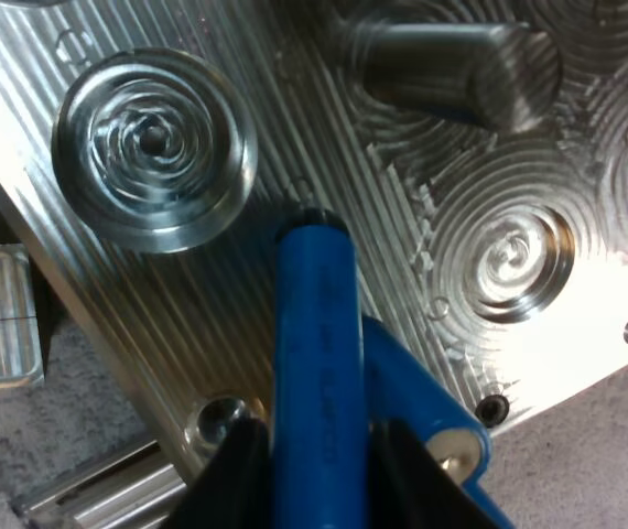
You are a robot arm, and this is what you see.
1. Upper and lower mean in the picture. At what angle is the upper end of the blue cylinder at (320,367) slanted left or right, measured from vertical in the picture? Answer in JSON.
{"direction": "left", "degrees": 2}
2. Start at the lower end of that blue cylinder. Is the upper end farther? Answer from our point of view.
Yep
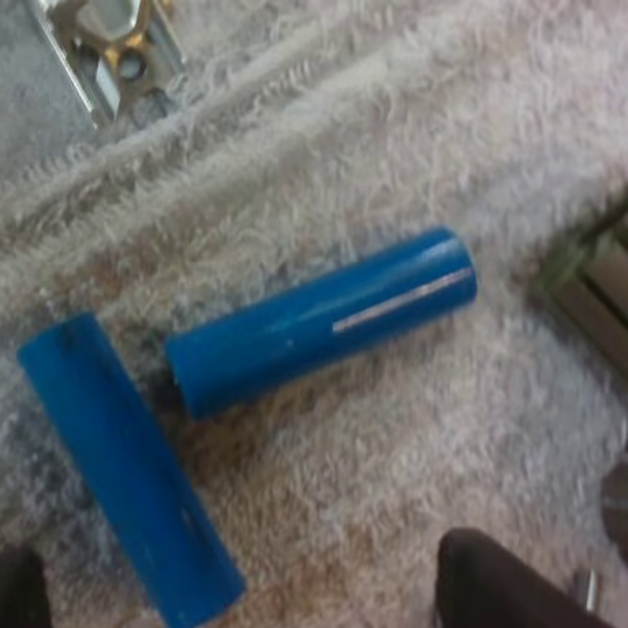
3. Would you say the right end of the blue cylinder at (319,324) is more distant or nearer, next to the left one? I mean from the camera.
More distant
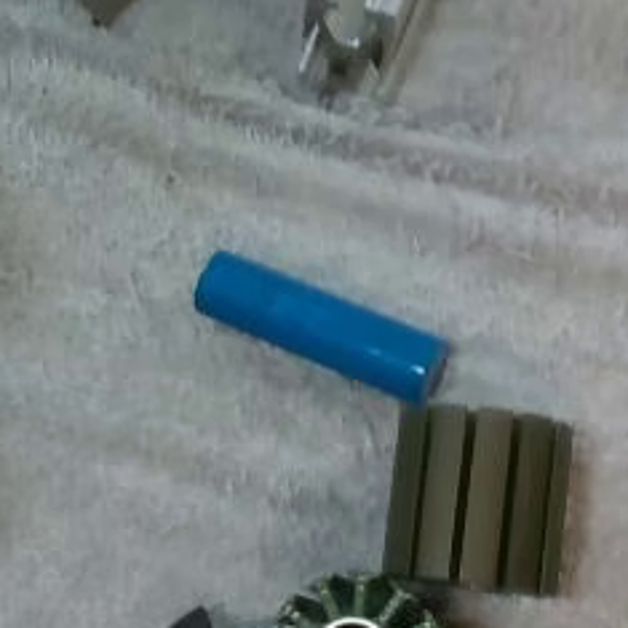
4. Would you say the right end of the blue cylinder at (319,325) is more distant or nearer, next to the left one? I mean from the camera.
Nearer
